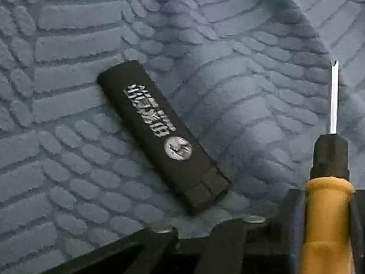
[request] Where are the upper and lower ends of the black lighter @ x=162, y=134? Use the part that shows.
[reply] x=115, y=62 and x=214, y=204
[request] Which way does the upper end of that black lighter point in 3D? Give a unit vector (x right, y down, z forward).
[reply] [-0.55, -0.75, 0.37]
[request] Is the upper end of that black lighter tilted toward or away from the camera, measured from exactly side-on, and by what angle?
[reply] away by 24°
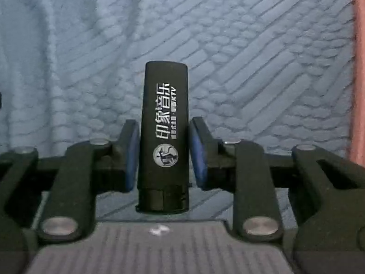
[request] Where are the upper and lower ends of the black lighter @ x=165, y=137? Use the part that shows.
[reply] x=166, y=60 and x=164, y=214
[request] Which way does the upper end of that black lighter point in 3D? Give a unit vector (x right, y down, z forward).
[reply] [-0.02, -0.87, 0.50]
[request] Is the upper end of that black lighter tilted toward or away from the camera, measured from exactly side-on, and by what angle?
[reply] away by 31°
